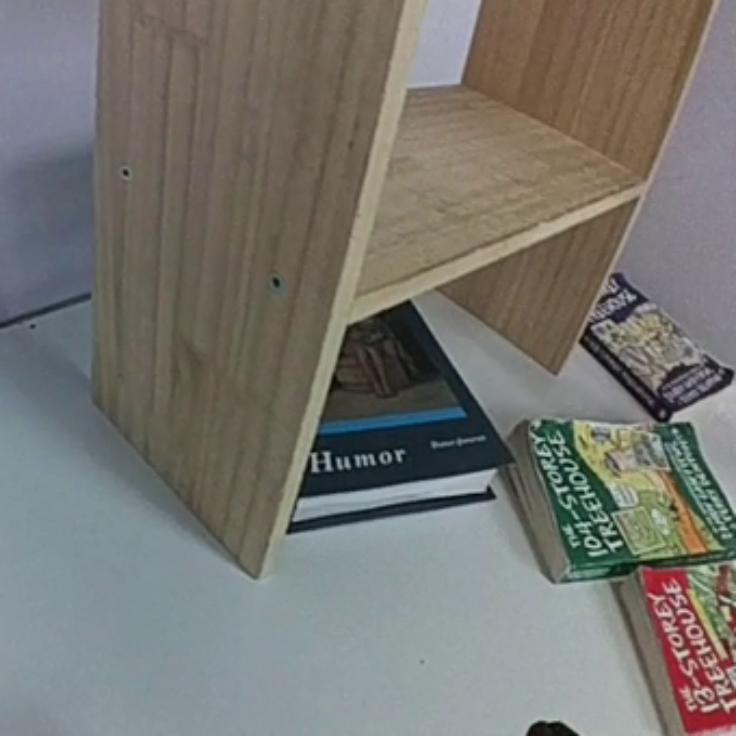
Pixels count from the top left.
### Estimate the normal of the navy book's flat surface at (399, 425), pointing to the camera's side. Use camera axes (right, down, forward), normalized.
(0.24, -0.75, -0.62)

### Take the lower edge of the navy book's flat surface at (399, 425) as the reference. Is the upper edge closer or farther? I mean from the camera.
farther

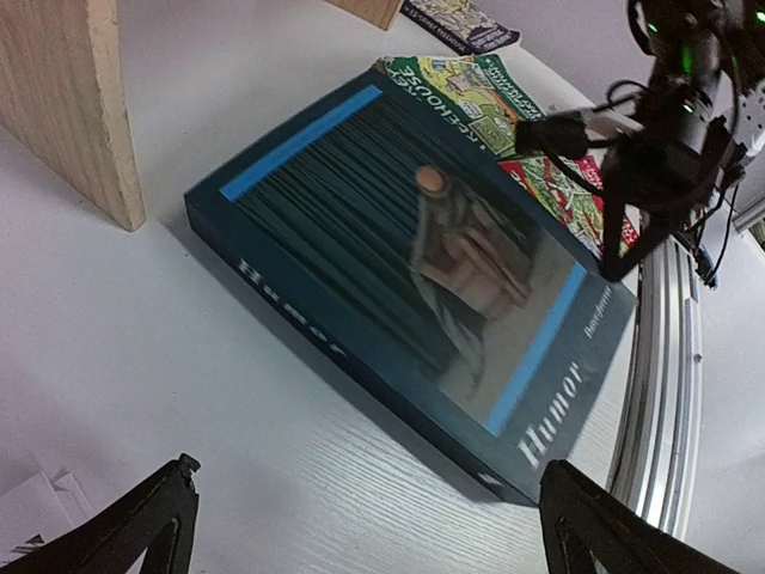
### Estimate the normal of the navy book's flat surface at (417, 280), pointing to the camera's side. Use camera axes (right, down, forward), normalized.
(0.31, -0.39, -0.87)

